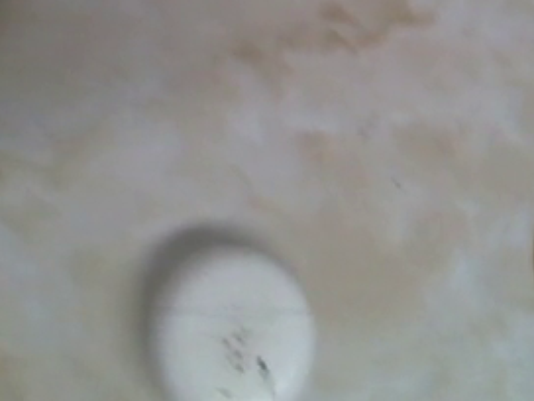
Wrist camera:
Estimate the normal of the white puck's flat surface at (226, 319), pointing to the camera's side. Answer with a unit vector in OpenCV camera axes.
x=0.23, y=-0.08, z=-0.97
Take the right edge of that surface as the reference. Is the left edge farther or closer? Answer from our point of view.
closer
